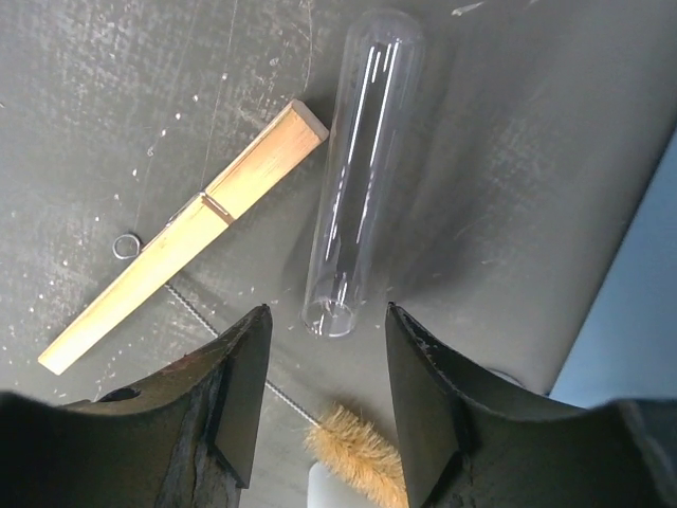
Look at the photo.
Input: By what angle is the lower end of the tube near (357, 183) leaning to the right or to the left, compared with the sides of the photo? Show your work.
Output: Ends: lower (326, 337); upper (391, 9)
Result: 11° left
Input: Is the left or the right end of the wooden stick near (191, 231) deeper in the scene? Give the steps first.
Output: Ends: left (46, 367); right (315, 116)
Axis, right to left (right, down, forward): x=-0.74, y=0.51, z=0.45
Result: left
